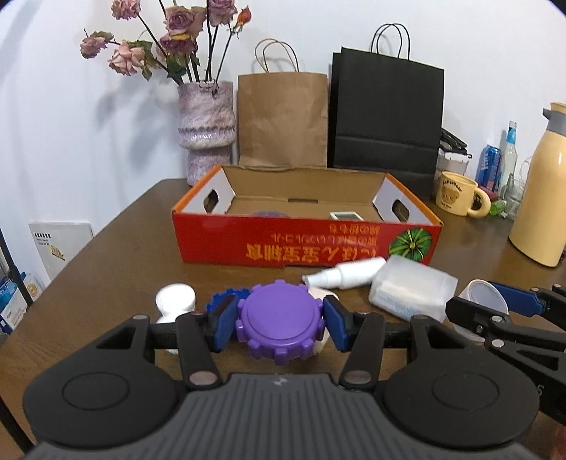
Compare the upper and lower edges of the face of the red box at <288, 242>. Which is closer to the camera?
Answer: The upper edge
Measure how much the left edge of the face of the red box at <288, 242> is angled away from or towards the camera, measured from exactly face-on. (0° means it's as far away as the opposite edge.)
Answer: Away from the camera by 1°
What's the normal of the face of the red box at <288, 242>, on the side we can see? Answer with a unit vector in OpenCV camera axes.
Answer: (-0.03, 0.51, -0.86)
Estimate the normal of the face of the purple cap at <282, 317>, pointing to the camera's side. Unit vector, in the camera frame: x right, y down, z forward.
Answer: (-0.04, -0.77, -0.63)
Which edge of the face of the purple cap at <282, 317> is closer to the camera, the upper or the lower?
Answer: The lower edge
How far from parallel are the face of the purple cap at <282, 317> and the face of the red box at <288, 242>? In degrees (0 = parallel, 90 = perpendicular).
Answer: 81°
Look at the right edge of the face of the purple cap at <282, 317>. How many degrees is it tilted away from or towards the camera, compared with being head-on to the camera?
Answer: Towards the camera by 3°
